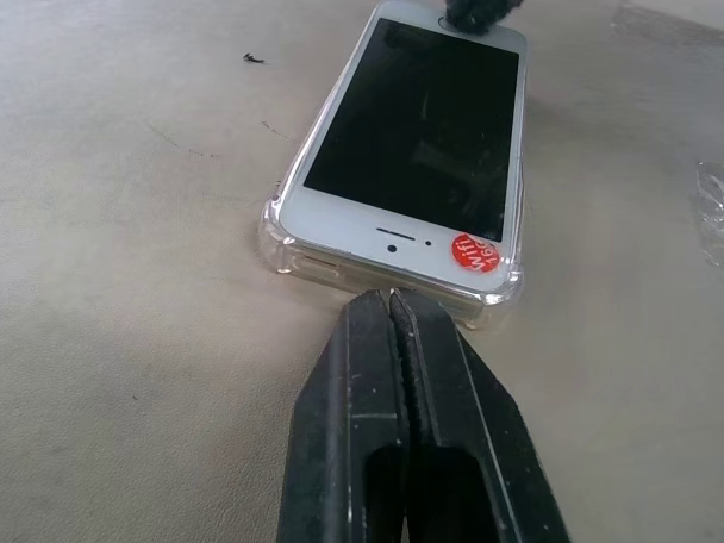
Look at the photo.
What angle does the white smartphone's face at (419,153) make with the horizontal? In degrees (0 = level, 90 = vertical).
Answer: 7°
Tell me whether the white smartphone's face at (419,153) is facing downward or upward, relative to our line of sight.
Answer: Up
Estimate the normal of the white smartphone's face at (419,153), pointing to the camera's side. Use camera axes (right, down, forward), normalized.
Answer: [0.16, -0.52, -0.84]
